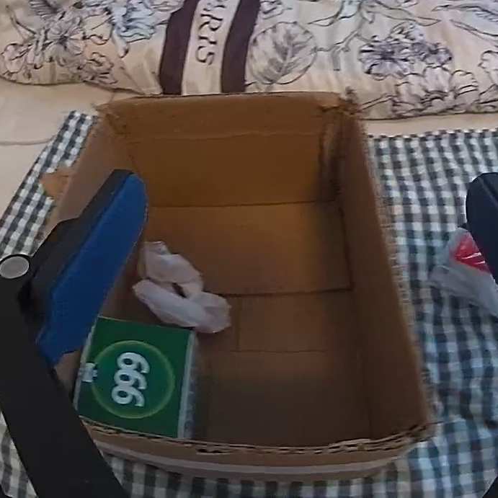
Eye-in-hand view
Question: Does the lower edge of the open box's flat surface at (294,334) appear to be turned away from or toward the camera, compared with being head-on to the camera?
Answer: Toward

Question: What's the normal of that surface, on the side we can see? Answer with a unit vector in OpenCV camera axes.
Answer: (-0.10, -0.50, -0.86)

